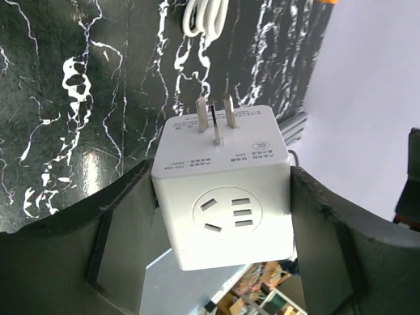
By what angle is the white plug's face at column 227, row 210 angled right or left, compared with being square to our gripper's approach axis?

2 degrees right

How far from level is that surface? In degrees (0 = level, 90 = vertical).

50 degrees

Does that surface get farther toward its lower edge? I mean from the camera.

Yes

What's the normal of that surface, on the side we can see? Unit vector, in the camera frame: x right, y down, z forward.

[-0.02, 0.56, -0.83]

